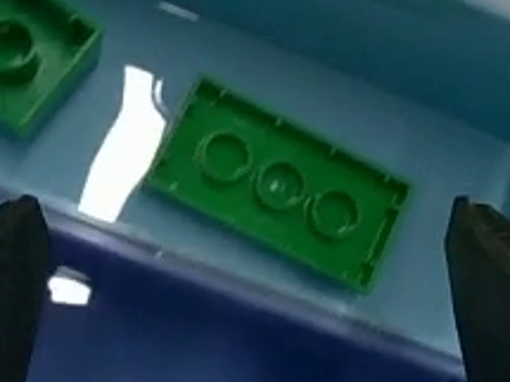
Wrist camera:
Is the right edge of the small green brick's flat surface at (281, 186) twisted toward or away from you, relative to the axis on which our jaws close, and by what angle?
11° away from me

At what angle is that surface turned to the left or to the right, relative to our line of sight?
11° to the right

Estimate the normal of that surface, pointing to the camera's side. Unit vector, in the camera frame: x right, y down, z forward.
x=0.16, y=-0.11, z=-0.98

